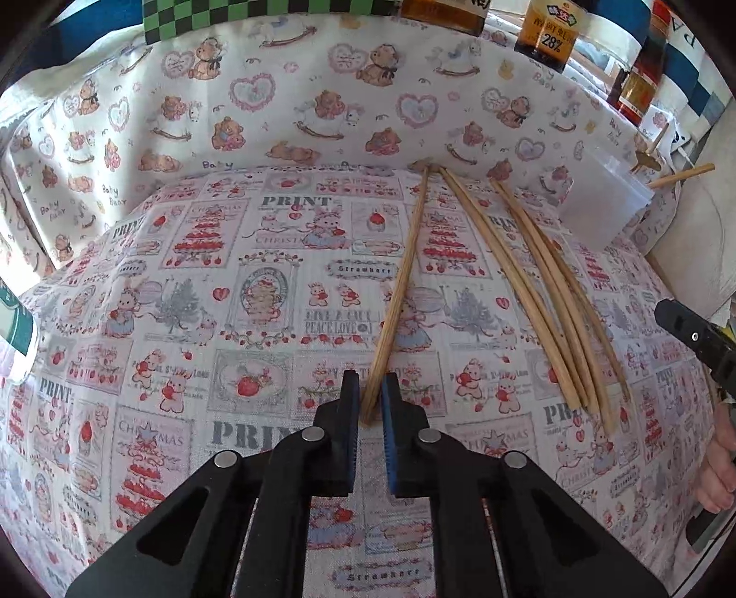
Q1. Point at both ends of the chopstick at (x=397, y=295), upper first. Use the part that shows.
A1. (x=428, y=167) and (x=362, y=423)

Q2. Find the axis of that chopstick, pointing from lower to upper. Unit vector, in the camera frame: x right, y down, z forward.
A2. [0.26, -0.77, 0.59]

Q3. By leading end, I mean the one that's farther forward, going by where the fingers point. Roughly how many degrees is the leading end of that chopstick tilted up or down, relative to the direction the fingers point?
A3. 39° up

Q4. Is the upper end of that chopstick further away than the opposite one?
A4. yes

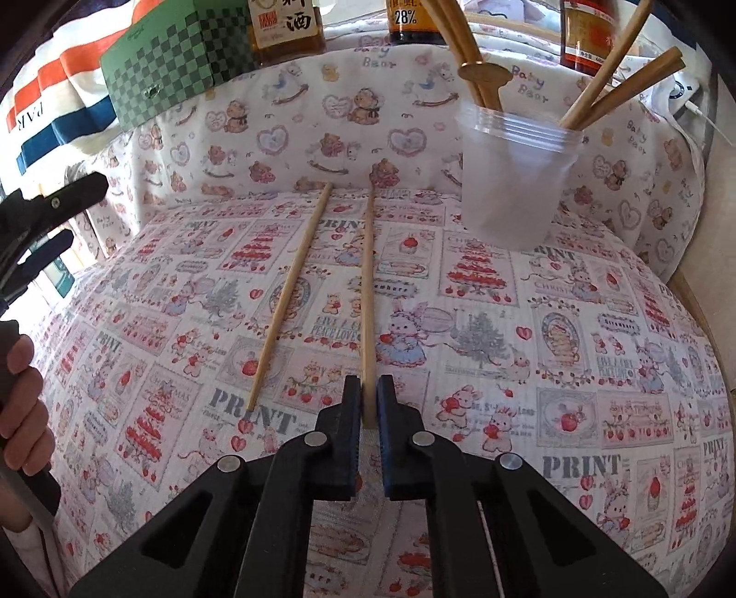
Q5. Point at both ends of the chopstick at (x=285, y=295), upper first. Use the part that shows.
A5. (x=331, y=182) and (x=250, y=411)

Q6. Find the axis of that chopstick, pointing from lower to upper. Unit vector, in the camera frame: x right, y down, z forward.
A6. [0.09, -0.75, 0.65]

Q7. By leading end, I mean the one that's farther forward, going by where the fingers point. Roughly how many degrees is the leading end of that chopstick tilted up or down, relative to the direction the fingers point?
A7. 37° up

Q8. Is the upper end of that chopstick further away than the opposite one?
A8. yes

